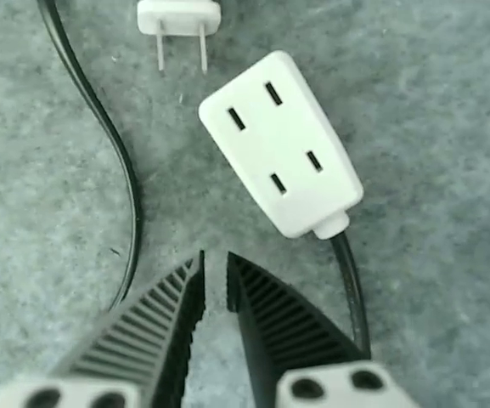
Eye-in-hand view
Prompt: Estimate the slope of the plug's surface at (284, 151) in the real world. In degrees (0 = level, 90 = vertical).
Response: 5 degrees

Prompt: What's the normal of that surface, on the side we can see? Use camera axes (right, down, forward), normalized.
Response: (-0.09, 0.26, -0.96)

